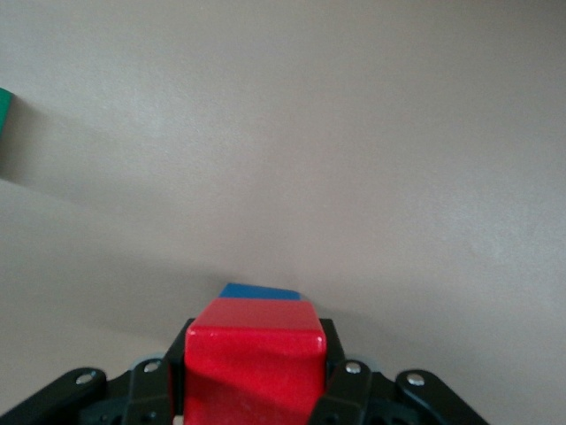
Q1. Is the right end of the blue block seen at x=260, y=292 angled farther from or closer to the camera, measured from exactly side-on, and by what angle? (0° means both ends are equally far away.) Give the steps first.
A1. Ends: right x=301, y=296; left x=219, y=289
Axis, left to right (right, down, forward): [0.98, 0.12, 0.14]
Result: farther by 6°

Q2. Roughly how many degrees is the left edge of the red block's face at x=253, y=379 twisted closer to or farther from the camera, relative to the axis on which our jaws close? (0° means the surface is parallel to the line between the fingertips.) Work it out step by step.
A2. Normal (right, down, forward): [0.01, 0.04, -1.00]
Line between the fingertips: [1.00, -0.01, 0.00]
Result: 0°

